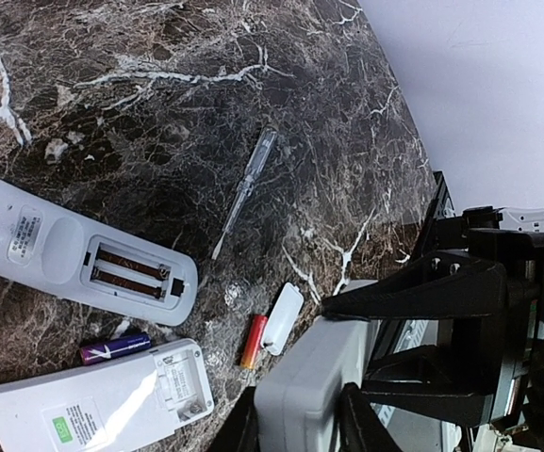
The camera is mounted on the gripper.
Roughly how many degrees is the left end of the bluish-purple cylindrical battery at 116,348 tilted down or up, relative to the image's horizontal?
Down by 14 degrees.

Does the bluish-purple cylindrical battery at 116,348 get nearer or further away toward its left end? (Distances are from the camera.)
Nearer.

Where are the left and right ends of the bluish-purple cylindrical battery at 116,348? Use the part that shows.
81,357 and 150,339

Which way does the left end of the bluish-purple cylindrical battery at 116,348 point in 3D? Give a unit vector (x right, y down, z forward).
x=-0.68, y=0.06, z=-0.73

